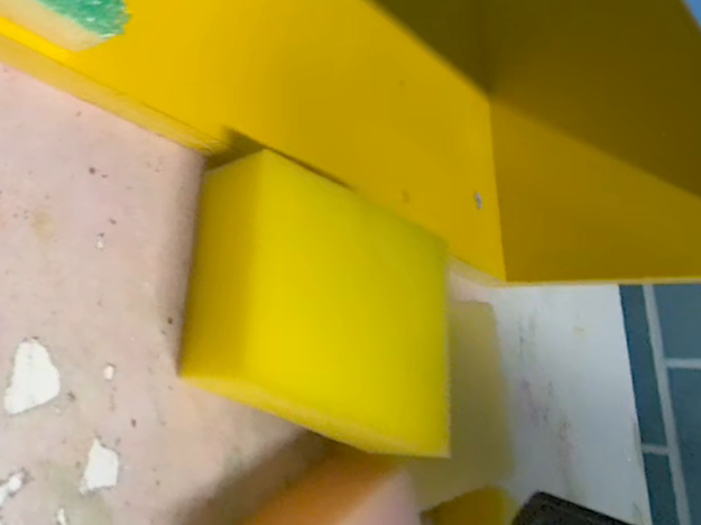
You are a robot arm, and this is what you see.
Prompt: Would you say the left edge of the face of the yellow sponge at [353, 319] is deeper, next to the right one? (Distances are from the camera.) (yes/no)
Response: no

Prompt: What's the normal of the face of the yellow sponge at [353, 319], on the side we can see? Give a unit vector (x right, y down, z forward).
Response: x=0.81, y=-0.12, z=-0.57

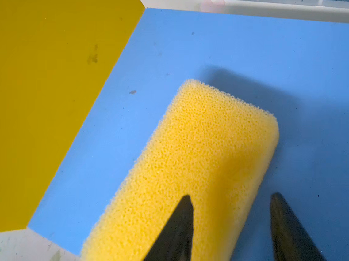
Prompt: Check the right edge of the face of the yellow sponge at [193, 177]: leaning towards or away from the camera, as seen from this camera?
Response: towards

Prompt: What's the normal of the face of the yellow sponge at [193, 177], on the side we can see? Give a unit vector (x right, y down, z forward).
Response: x=-0.39, y=-0.26, z=-0.88

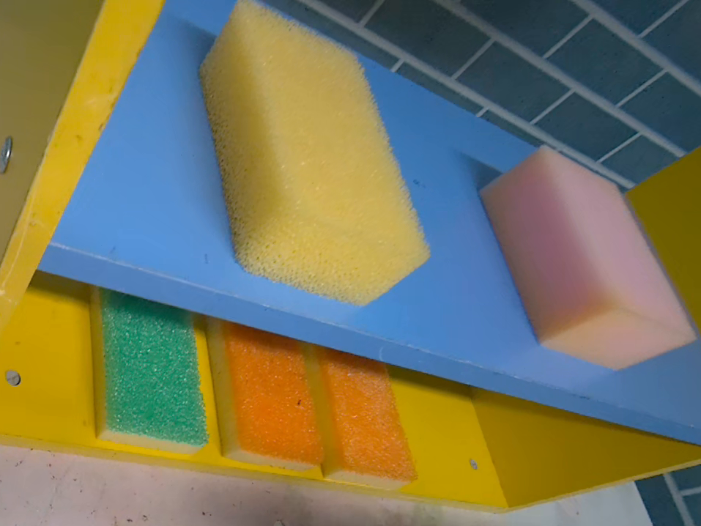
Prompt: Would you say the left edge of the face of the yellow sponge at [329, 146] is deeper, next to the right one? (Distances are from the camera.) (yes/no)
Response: no

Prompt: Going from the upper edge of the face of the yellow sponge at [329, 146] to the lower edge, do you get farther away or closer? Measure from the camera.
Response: closer

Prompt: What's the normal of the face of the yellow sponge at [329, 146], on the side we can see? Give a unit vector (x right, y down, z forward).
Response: x=0.69, y=-0.56, z=-0.45

